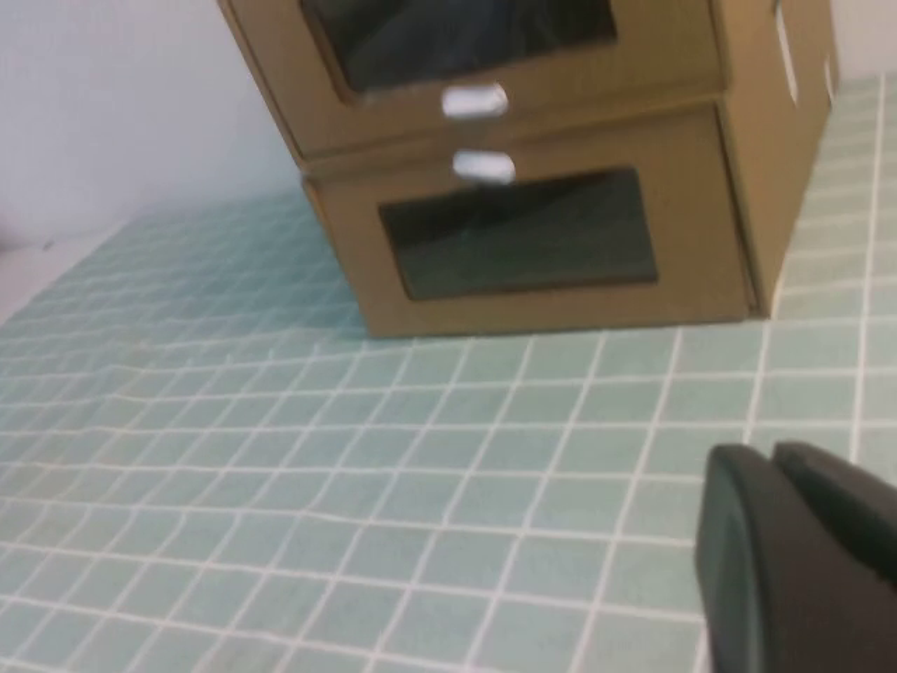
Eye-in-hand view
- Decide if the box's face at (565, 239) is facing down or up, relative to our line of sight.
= down
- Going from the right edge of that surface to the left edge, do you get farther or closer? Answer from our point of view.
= farther
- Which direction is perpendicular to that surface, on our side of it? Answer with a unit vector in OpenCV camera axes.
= (-0.44, 0.60, -0.67)
